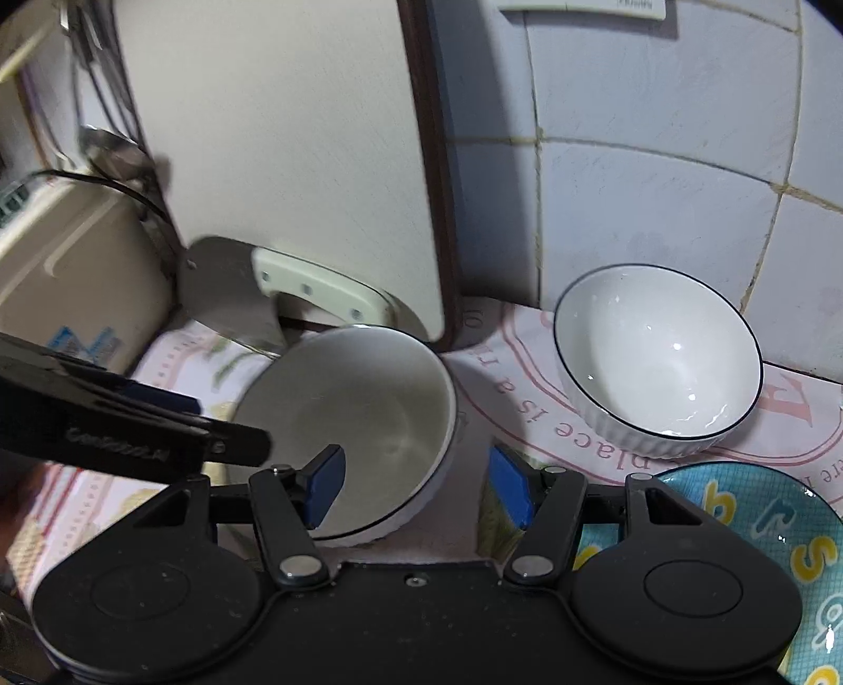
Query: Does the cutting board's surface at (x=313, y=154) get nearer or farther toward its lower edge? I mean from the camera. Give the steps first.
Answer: Normal (right, down, forward): [-0.42, 0.60, -0.68]
Result: farther
